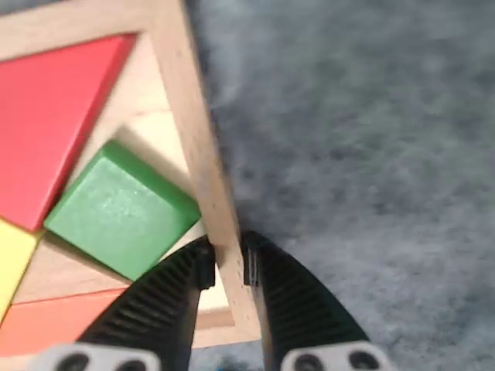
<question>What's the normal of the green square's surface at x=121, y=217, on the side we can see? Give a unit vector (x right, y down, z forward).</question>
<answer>(-0.03, 0.46, -0.89)</answer>
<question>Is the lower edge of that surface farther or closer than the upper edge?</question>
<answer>Farther.</answer>
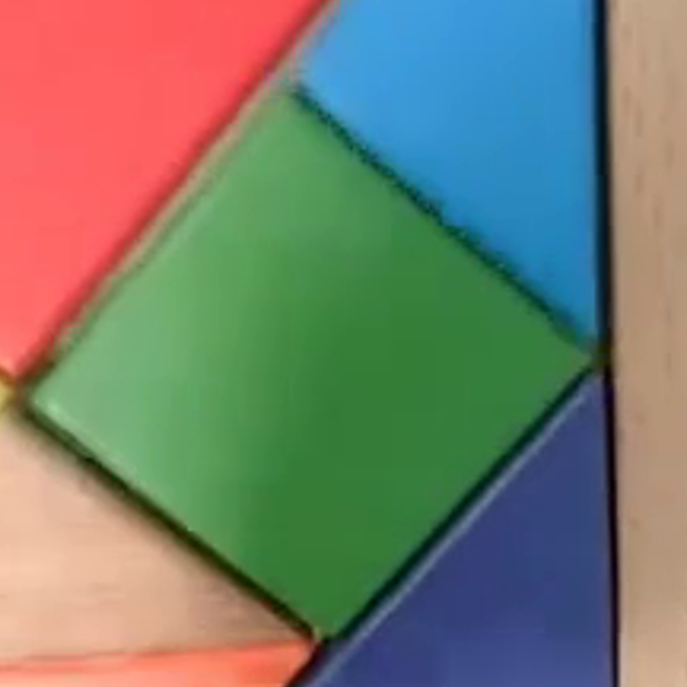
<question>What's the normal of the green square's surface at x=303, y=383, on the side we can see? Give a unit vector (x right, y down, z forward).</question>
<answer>(-0.03, 0.20, -0.98)</answer>
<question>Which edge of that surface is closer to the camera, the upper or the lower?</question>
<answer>Upper.</answer>
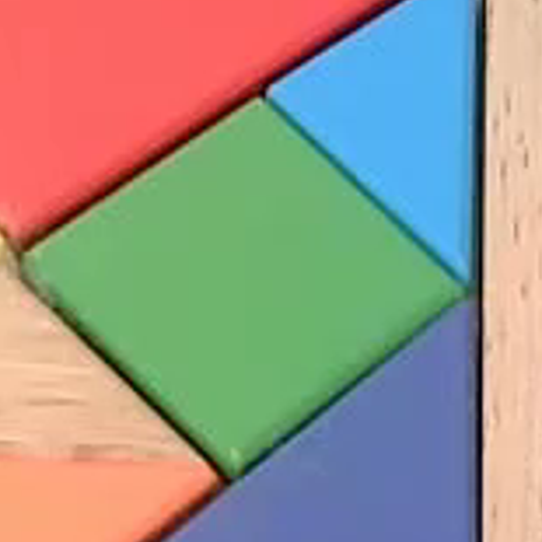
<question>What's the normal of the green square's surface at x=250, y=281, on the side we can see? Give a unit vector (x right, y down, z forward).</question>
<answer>(-0.07, -0.55, -0.83)</answer>
